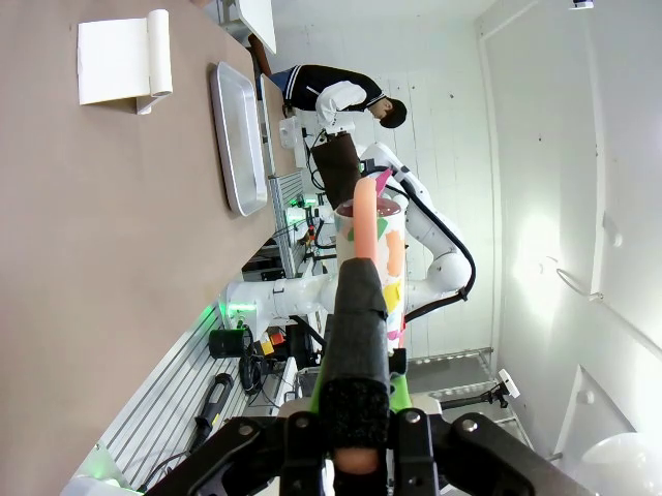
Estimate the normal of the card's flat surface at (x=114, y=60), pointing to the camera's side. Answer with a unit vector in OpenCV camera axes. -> [0.58, 0.12, -0.80]
